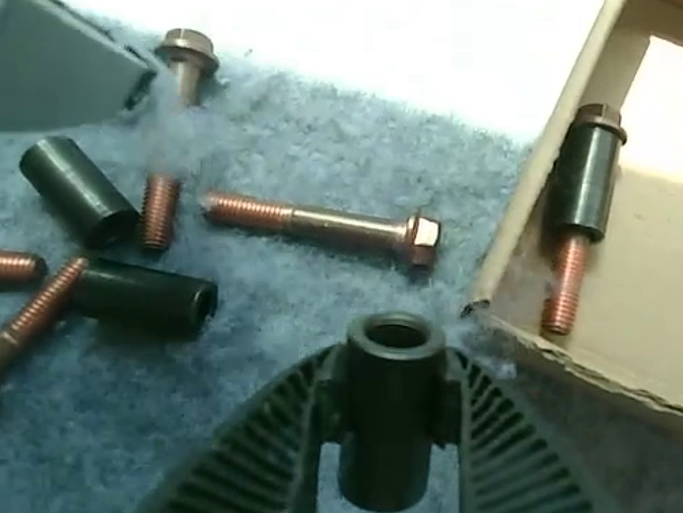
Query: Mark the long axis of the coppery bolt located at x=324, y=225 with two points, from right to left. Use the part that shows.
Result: x=439, y=245 and x=202, y=203
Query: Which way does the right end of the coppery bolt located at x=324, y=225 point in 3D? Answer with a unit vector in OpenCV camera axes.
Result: x=0.96, y=0.18, z=-0.20
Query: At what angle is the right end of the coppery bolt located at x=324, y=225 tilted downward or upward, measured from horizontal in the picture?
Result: Down by 10°
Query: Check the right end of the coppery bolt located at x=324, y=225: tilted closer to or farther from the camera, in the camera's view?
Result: Closer
